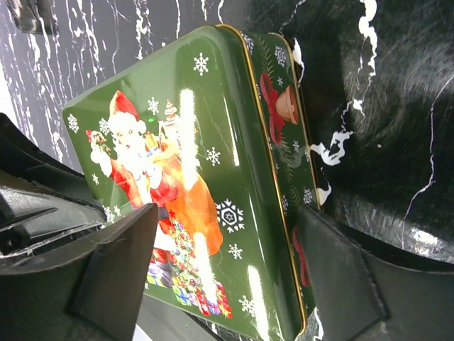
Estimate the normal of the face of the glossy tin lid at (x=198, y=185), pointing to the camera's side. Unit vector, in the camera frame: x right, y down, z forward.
x=-0.62, y=0.27, z=-0.74

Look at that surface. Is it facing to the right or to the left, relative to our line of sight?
left

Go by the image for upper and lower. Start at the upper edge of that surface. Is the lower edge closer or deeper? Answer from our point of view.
deeper

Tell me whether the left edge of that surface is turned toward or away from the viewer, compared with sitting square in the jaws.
away

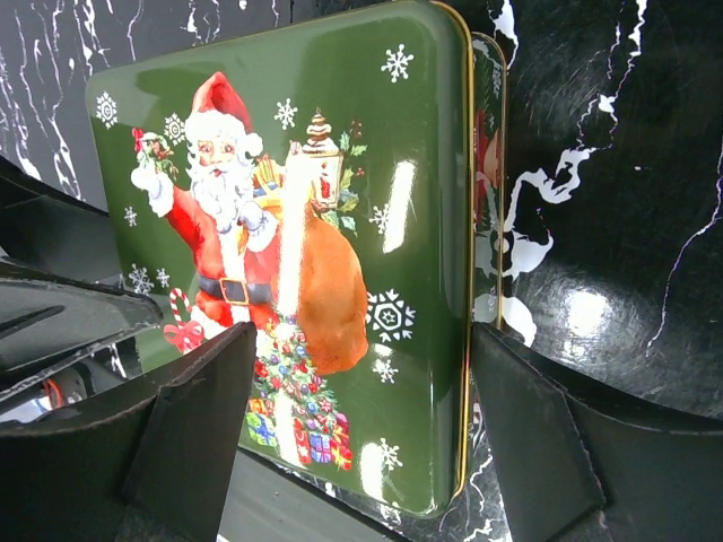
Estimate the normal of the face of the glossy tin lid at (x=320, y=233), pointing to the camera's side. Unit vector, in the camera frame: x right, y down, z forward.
x=-0.51, y=0.26, z=-0.82

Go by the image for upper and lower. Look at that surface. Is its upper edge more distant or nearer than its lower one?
nearer

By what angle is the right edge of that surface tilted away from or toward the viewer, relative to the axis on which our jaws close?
toward by 30°

